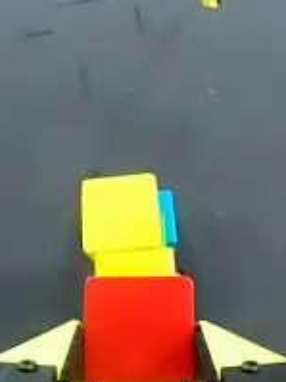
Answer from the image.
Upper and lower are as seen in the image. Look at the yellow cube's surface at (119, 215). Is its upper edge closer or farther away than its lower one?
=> farther away
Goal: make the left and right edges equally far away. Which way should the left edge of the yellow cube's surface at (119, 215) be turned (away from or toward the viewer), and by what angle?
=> turn it toward the viewer by 7 degrees
